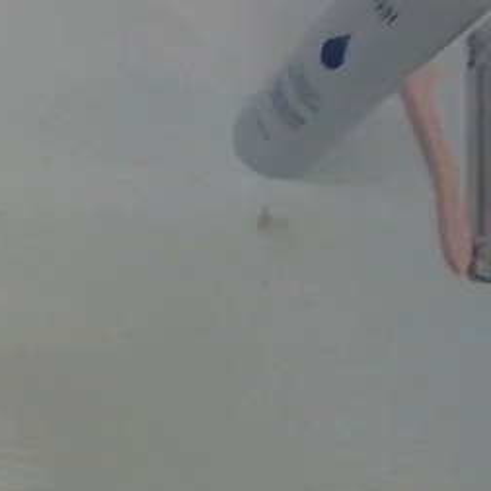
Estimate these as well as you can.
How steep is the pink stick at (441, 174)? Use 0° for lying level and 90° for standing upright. 0°.
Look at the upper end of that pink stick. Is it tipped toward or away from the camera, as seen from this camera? Away from the camera.
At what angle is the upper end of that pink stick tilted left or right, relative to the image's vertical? 13° left.
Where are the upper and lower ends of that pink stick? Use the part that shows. (416, 70) and (465, 273)
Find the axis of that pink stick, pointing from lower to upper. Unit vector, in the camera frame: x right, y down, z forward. (-0.24, -0.92, 0.30)
